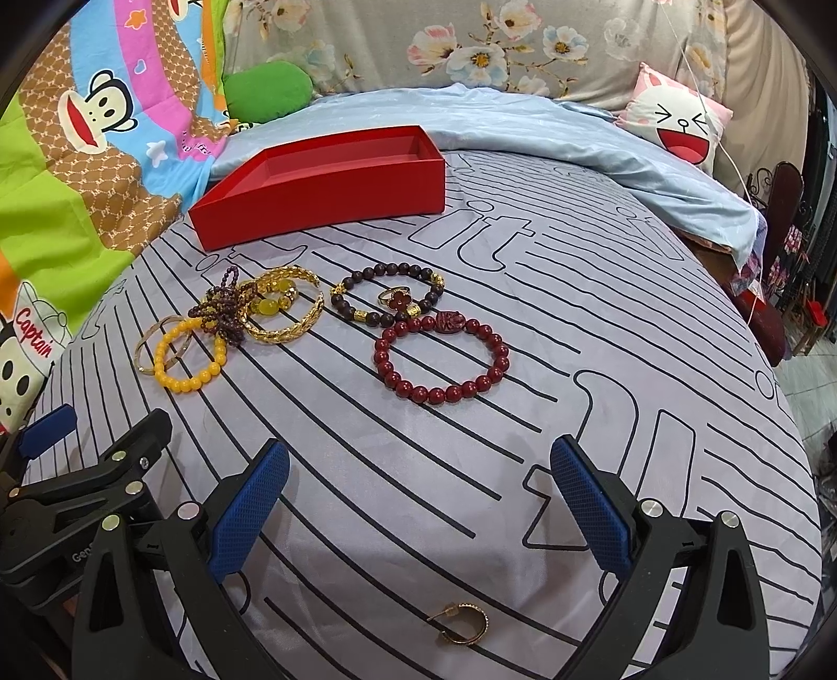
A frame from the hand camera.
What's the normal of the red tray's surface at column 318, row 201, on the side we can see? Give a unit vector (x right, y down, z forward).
[0.07, 0.75, -0.66]
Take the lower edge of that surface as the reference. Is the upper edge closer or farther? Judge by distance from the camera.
closer
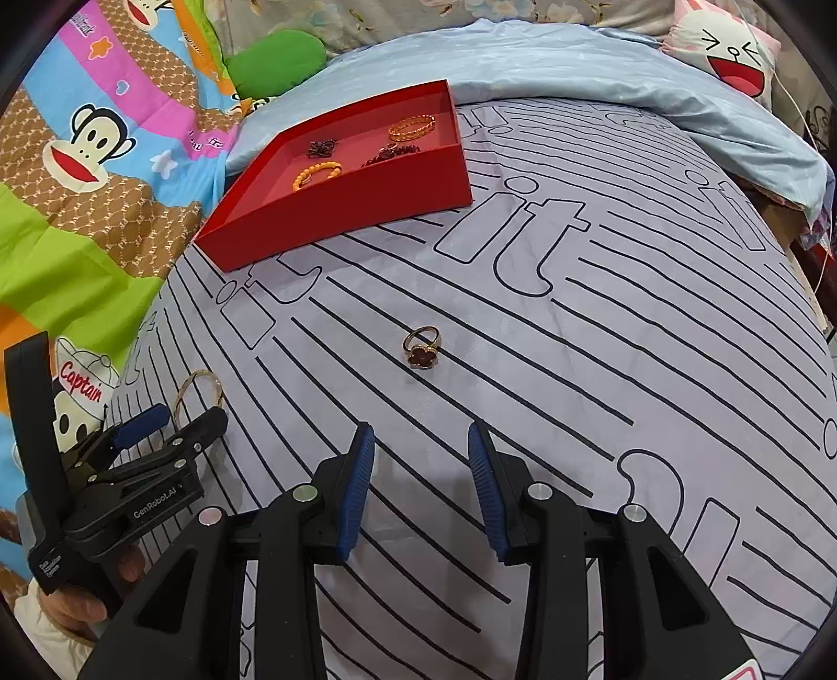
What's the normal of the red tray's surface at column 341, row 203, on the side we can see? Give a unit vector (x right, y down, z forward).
[-0.01, 0.87, -0.49]
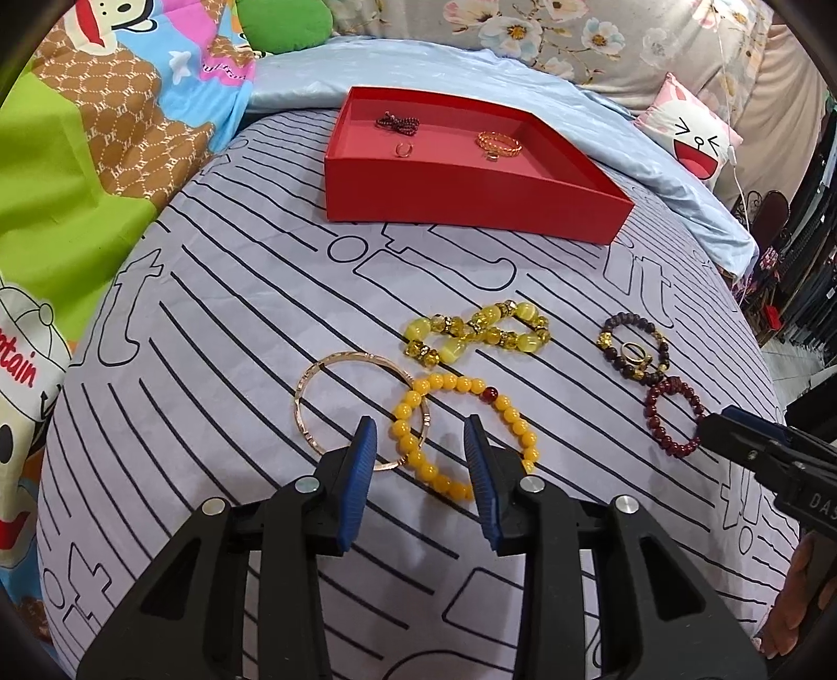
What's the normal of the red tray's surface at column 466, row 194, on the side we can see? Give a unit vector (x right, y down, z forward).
[0.11, 0.85, -0.51]
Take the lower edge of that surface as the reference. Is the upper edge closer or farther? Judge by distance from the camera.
closer
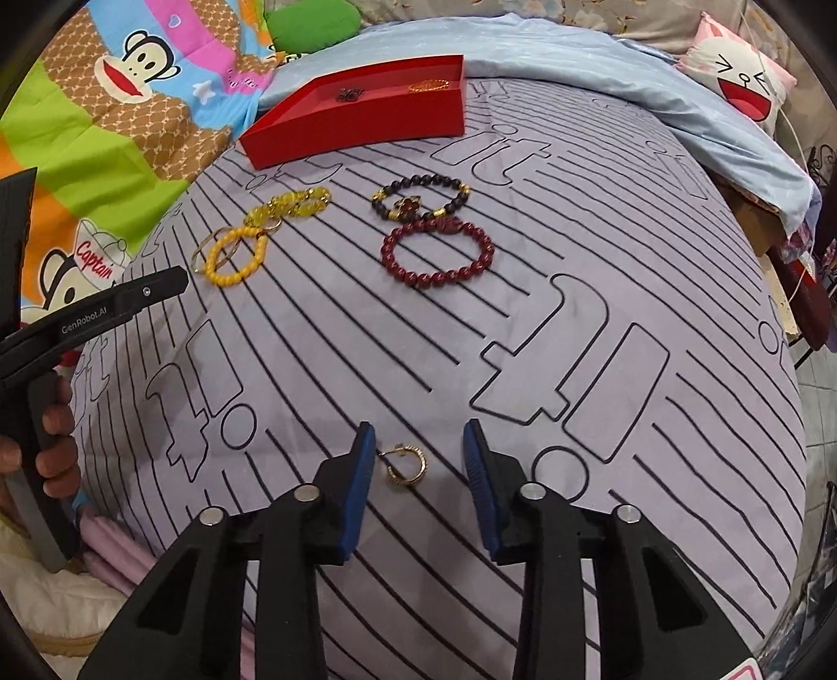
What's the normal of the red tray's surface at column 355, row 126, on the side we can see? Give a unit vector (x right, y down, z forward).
[-0.11, 0.89, -0.45]
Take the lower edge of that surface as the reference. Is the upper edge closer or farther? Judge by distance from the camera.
closer
